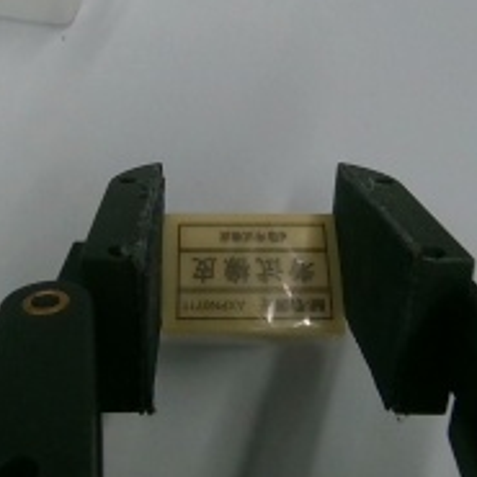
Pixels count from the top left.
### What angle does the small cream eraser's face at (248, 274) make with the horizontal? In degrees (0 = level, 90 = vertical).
5 degrees

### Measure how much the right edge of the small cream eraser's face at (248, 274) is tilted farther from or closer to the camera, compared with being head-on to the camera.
6 degrees farther from the camera

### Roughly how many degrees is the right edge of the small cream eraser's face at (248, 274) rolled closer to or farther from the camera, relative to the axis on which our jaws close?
2 degrees farther from the camera

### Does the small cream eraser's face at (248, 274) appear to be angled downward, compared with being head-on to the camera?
No

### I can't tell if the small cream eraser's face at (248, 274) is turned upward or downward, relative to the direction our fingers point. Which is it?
Upward

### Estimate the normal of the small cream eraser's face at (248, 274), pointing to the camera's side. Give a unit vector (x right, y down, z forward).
x=0.09, y=-0.26, z=-0.96

